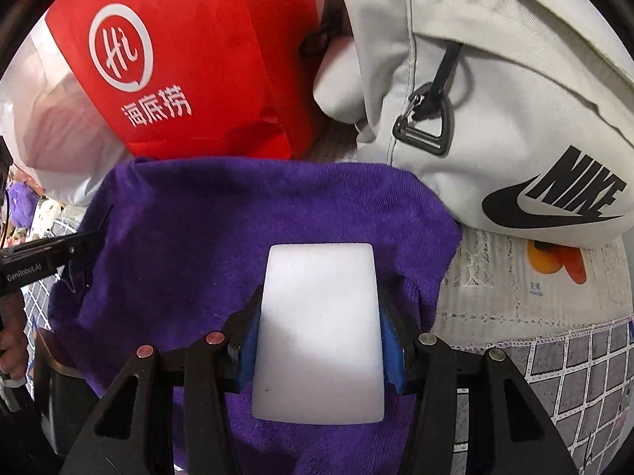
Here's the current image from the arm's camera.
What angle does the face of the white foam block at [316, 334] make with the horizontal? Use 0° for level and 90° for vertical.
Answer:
11 degrees
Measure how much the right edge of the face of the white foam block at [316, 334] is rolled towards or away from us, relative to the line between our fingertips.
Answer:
1 degree towards us
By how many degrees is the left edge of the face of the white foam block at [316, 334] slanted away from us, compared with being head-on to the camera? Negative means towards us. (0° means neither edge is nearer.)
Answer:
2
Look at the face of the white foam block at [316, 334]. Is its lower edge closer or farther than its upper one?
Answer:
closer
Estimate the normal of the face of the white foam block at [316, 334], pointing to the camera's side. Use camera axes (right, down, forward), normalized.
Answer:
x=-0.02, y=-0.61, z=-0.79
